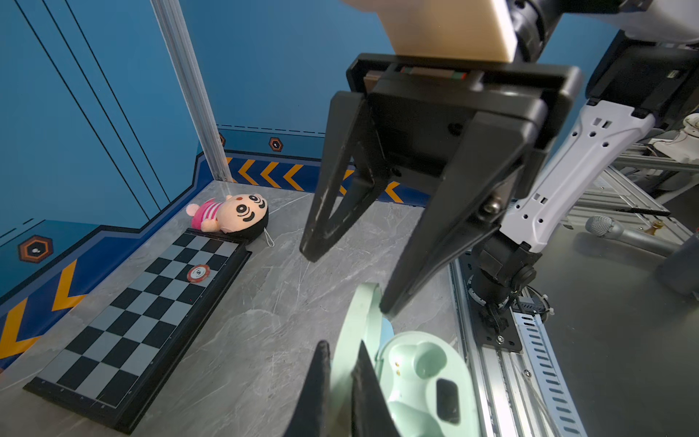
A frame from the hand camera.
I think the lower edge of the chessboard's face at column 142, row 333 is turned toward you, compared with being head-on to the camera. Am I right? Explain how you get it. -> Normal (right, down, forward): [0.02, -0.77, -0.64]
Result: yes
